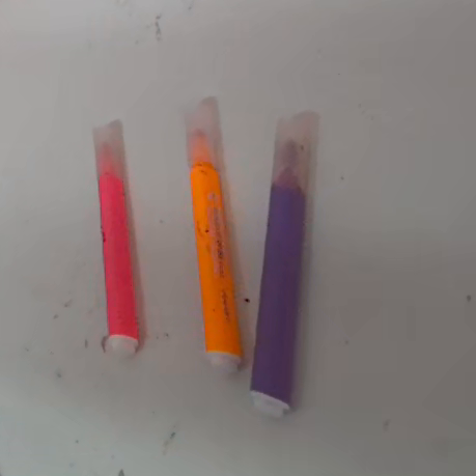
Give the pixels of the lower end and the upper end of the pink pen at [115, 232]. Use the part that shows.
[124, 356] and [106, 120]
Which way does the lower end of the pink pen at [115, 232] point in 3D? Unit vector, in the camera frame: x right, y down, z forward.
x=0.11, y=0.87, z=-0.48
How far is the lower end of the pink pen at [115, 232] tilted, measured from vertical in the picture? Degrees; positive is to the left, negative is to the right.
-4
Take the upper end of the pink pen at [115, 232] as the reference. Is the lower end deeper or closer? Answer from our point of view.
Closer
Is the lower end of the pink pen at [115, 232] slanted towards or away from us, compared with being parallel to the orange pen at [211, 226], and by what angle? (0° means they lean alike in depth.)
Towards by 1 degree
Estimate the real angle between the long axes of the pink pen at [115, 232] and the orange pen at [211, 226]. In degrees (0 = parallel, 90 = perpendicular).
4 degrees
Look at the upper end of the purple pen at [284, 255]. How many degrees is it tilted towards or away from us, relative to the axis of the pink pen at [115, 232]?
Towards by 8 degrees
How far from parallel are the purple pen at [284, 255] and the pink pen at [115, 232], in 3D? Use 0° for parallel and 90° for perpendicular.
19 degrees
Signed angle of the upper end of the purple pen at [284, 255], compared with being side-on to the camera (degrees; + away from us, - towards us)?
20
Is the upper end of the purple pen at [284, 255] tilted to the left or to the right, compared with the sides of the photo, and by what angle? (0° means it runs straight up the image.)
Right by 5 degrees
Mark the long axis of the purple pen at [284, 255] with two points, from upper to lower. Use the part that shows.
[297, 111] and [269, 413]
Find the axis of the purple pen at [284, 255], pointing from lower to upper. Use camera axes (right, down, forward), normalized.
x=0.19, y=-0.92, z=0.34
